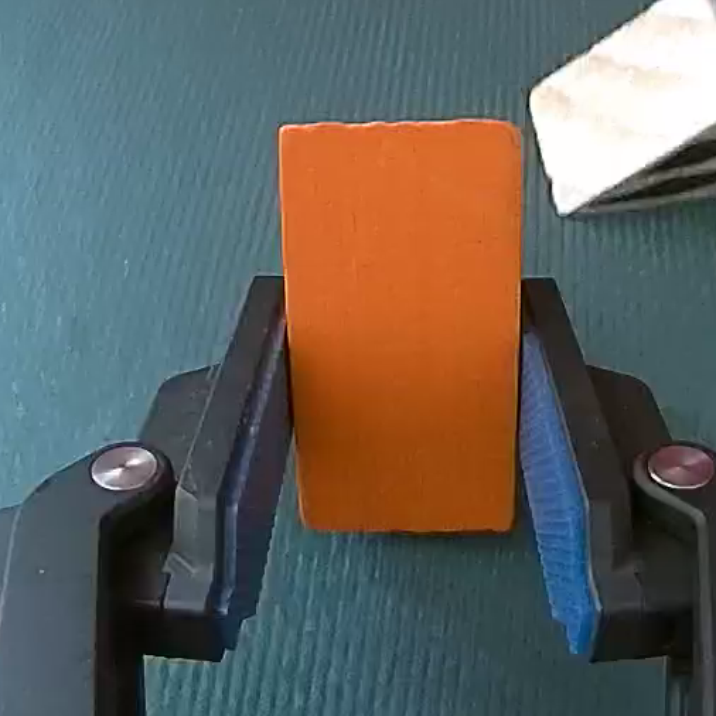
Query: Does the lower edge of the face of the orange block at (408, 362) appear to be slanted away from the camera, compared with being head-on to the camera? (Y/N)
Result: Y
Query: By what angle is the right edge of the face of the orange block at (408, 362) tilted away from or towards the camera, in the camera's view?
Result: 0 degrees
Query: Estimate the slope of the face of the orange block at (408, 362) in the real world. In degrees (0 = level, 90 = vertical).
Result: 49 degrees
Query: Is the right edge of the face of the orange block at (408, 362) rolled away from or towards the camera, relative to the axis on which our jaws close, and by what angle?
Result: Towards by 1 degree
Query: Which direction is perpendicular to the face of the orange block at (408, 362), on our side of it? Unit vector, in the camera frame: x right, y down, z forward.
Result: x=-0.06, y=0.43, z=-0.90
